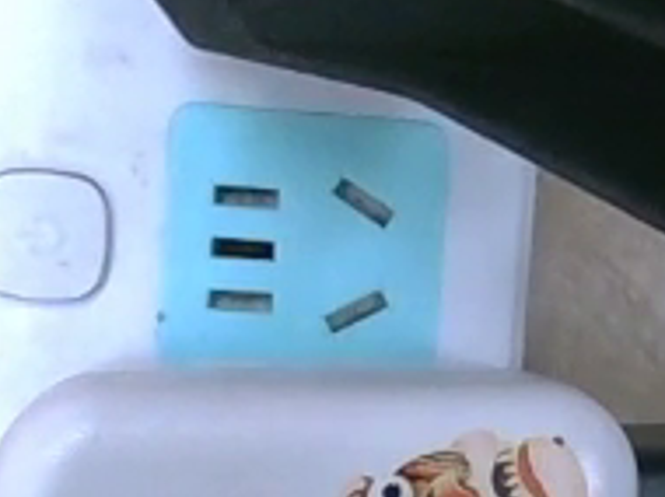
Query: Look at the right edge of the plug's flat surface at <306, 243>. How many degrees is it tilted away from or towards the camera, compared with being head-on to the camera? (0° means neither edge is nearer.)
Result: away from the camera by 4 degrees
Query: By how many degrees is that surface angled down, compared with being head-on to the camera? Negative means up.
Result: -3
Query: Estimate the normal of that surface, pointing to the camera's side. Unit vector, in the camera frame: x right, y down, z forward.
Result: x=0.08, y=-0.05, z=-1.00
